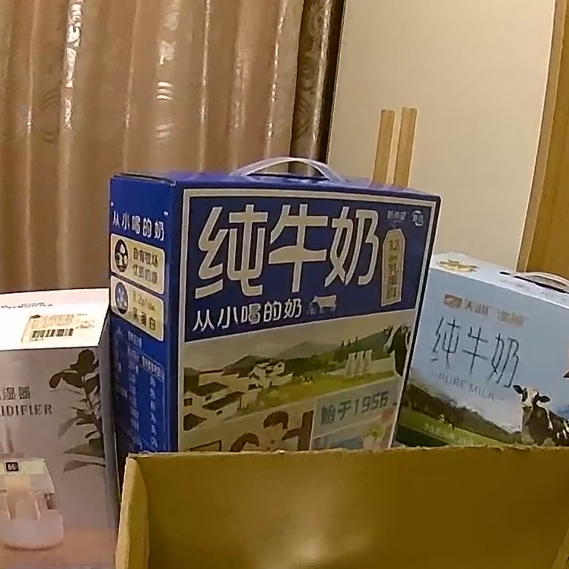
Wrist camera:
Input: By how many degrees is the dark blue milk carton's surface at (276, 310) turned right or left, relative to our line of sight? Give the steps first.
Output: Normal (right, down, forward): x=0.61, y=0.23, z=-0.76
Result: right by 39°
